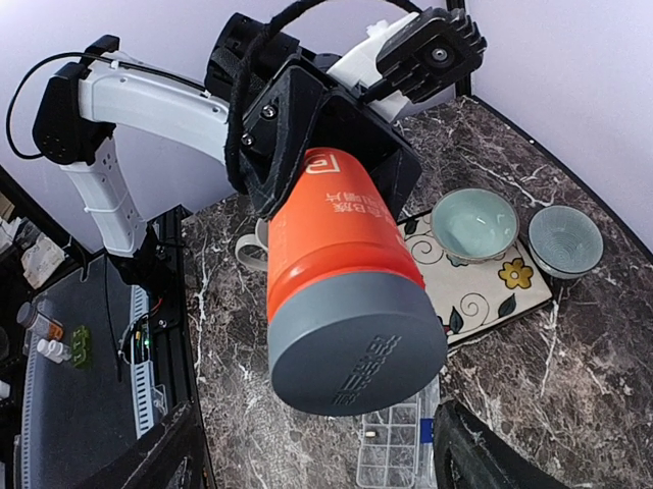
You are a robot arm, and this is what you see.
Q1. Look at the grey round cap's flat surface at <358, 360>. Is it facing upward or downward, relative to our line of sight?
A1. Down

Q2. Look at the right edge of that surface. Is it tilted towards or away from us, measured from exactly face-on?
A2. Away

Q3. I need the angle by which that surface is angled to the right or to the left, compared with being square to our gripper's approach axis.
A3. Right by 6 deg

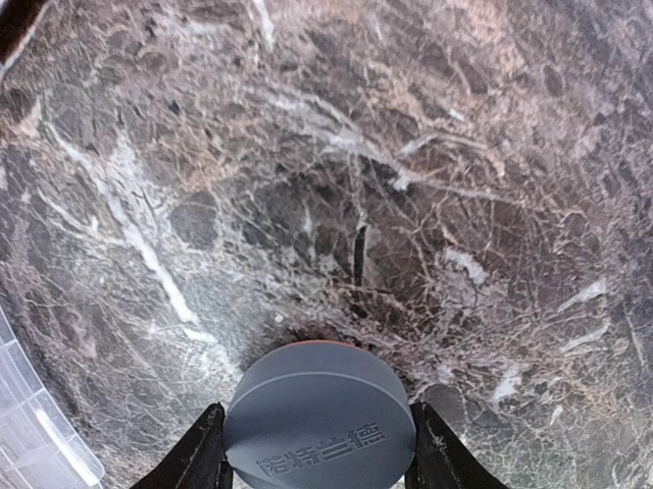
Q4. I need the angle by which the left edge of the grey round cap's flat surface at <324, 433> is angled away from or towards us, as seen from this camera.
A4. 0 deg

